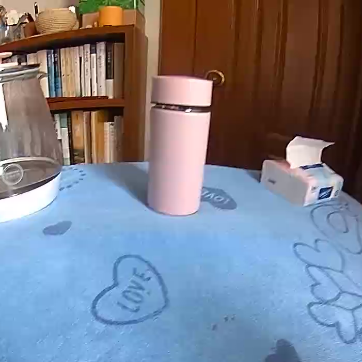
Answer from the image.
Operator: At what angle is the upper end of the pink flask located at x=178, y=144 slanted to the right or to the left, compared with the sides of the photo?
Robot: To the right by 5°
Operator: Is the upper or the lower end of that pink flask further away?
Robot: The lower end
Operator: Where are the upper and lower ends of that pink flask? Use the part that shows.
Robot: x=184, y=76 and x=171, y=214
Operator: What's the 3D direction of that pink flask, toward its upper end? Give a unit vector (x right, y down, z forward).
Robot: [0.10, -0.94, -0.32]
